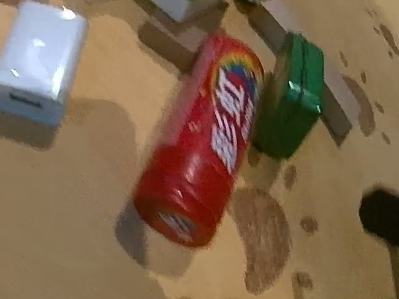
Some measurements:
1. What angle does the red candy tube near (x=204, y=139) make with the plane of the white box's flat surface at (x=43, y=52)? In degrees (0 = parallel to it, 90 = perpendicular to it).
0 deg
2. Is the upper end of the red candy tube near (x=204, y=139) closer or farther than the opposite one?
farther
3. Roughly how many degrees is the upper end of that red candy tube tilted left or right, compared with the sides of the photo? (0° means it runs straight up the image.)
19 deg right
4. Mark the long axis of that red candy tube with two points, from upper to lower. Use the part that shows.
(x=234, y=38) and (x=165, y=237)
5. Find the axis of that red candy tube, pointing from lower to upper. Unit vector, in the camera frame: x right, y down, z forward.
[0.30, -0.77, 0.55]
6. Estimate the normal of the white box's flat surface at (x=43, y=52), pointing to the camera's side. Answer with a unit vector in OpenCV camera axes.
[0.48, -0.38, -0.79]
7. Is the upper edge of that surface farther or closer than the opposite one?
farther
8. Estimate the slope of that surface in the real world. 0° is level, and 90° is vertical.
3 deg
